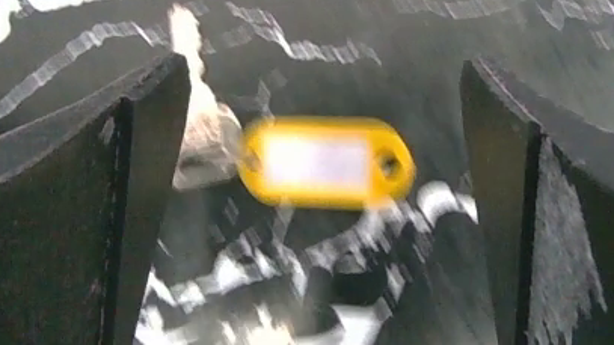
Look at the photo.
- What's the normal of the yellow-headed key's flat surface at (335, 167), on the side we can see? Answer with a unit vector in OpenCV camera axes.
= x=-0.12, y=0.03, z=-0.99
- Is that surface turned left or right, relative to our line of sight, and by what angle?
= 5° left
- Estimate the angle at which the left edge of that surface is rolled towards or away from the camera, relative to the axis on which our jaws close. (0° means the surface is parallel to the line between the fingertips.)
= 4° away from the camera
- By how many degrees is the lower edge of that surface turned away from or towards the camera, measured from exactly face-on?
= 2° away from the camera
